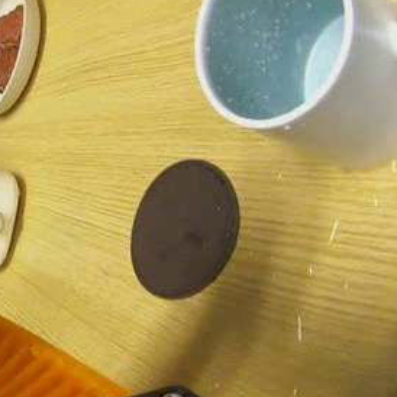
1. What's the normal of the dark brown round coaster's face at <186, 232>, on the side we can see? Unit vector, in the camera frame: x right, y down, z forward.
(-0.66, -0.13, -0.74)
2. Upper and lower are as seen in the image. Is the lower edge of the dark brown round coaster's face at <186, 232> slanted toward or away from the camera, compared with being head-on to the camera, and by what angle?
toward by 8 degrees
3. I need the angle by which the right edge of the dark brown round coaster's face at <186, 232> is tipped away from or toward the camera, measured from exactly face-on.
toward by 43 degrees
